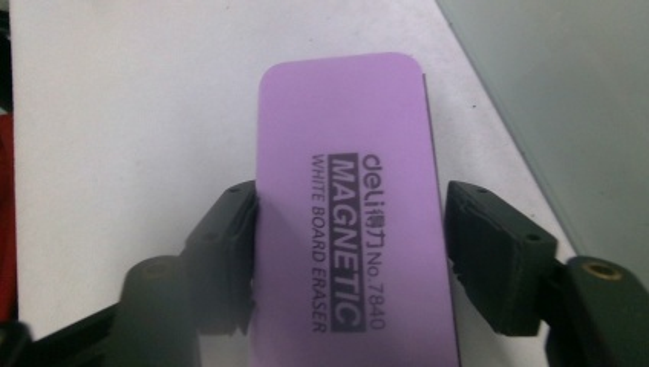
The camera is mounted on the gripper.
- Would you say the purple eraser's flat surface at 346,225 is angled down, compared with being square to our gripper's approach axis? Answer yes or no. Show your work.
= Normal (right, down, forward): [-0.12, -0.28, -0.95]
Fingers: [-0.01, -0.31, 0.95]
Result: no
